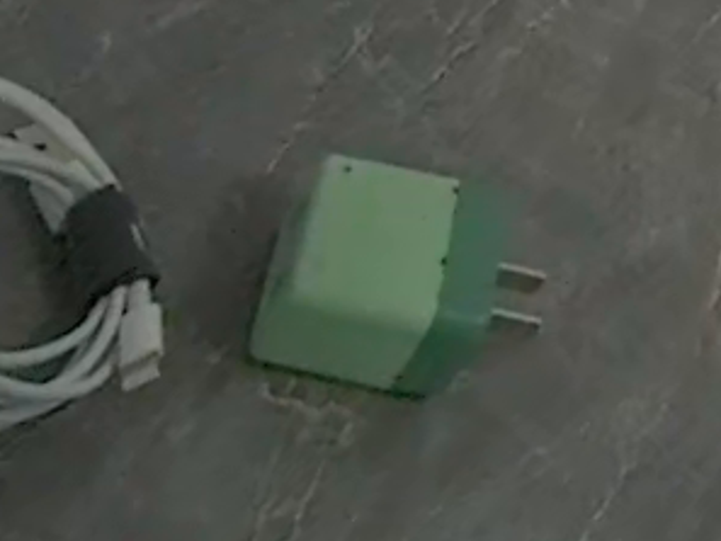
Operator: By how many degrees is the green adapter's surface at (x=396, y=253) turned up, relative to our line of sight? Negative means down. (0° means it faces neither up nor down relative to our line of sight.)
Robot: 36
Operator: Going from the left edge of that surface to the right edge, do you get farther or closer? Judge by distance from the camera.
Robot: farther
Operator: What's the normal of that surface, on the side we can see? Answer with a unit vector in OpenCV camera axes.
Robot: (0.31, -0.55, -0.78)
